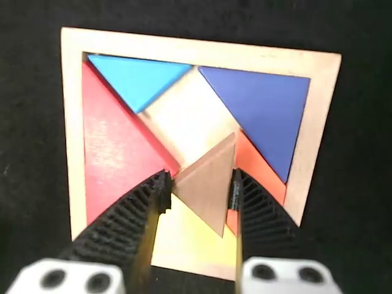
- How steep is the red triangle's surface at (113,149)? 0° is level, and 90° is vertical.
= 2 degrees
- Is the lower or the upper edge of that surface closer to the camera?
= Upper
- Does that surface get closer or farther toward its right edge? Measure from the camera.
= Closer
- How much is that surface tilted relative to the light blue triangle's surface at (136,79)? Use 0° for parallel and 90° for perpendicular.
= 3 degrees
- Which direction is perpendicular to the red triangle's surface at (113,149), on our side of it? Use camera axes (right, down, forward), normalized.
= x=-0.16, y=0.30, z=-0.94
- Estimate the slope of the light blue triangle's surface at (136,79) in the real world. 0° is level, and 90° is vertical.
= 1 degree
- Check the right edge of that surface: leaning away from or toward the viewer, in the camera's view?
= Toward
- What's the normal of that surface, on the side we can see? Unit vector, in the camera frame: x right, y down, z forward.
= x=-0.11, y=0.27, z=-0.96
